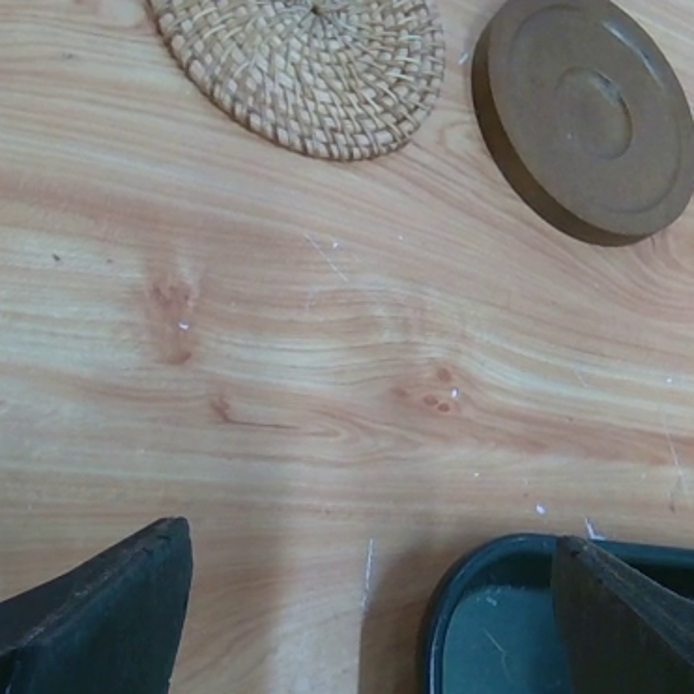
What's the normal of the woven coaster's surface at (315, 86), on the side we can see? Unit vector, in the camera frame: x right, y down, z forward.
x=0.40, y=-0.28, z=-0.87
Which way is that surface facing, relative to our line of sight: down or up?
Up
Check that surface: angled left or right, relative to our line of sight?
Right
